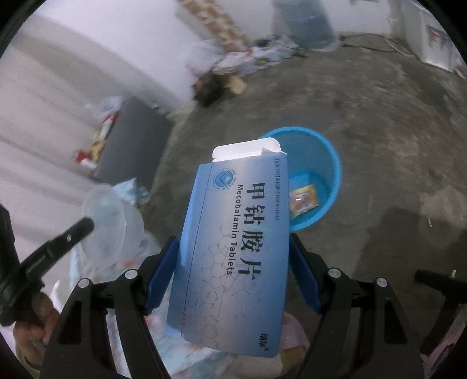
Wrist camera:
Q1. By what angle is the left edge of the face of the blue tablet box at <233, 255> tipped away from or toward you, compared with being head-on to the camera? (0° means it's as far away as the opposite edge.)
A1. away from me by 20°

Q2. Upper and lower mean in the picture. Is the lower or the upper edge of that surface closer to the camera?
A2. the lower edge

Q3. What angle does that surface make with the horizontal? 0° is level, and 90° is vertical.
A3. 18°

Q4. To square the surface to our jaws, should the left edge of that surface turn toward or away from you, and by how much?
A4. turn it toward me by 20°

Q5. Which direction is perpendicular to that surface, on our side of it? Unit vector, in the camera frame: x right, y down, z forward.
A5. x=-0.33, y=-0.50, z=-0.80

